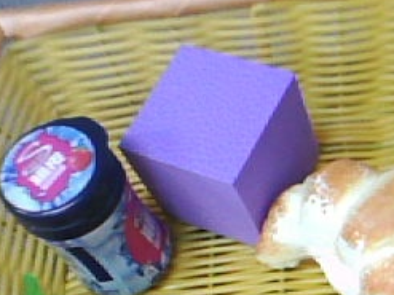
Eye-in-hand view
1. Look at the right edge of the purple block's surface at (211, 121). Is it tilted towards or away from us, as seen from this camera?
Towards
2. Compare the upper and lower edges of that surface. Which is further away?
Upper
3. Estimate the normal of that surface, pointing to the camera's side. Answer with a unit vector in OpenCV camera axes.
(-0.28, -0.60, -0.75)
